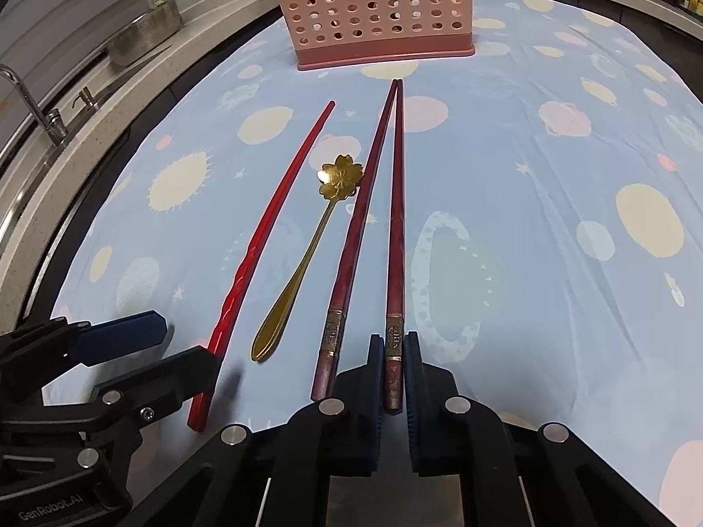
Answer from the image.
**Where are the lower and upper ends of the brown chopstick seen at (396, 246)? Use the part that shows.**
(392, 414) and (400, 79)

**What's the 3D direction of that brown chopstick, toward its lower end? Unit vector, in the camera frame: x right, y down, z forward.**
x=-0.09, y=0.86, z=-0.50

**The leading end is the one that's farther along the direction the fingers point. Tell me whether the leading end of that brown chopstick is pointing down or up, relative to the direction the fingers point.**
Up

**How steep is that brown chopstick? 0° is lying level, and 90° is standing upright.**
1°

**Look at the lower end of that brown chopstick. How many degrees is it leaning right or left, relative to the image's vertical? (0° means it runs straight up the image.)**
Left by 1°

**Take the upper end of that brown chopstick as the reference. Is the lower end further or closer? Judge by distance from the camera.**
Closer

